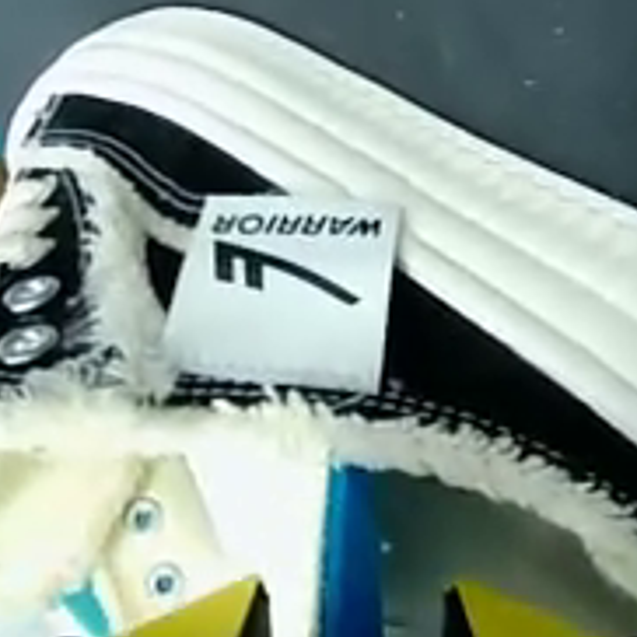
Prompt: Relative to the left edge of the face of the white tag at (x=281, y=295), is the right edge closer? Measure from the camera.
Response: Yes.

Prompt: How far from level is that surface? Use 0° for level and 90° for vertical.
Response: 76°.

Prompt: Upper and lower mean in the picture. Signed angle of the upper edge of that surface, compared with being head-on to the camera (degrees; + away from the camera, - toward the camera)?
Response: 32

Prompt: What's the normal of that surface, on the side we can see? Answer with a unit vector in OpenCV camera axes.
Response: [-0.23, -0.49, -0.84]

